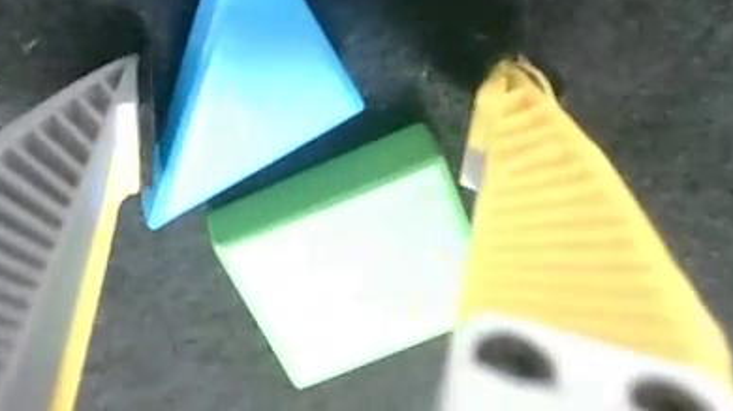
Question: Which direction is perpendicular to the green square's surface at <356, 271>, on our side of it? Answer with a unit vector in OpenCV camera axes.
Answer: [0.28, 0.64, -0.71]

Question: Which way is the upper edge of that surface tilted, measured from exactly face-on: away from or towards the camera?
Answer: Towards.

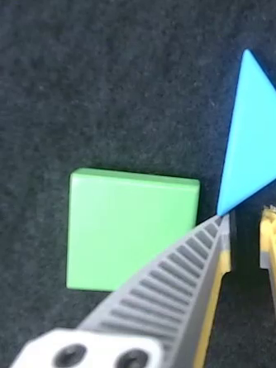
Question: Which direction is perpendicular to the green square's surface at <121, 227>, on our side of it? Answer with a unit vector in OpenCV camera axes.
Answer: [-0.21, 0.28, -0.94]

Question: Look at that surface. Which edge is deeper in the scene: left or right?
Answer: Left.

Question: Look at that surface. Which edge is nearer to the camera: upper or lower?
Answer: Upper.

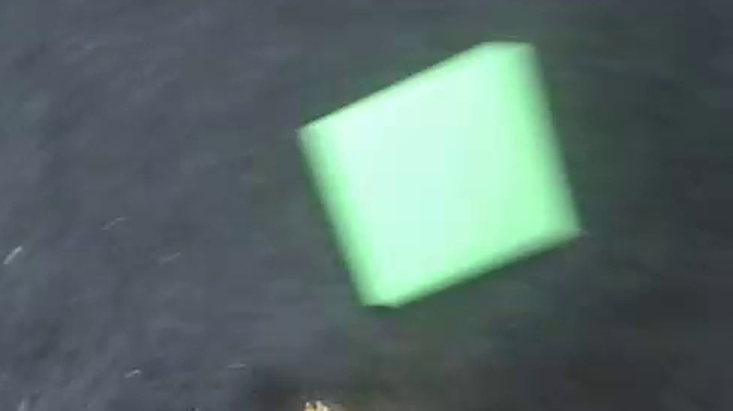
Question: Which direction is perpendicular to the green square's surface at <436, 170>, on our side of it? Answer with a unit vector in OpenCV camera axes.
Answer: [0.15, 0.03, -0.99]

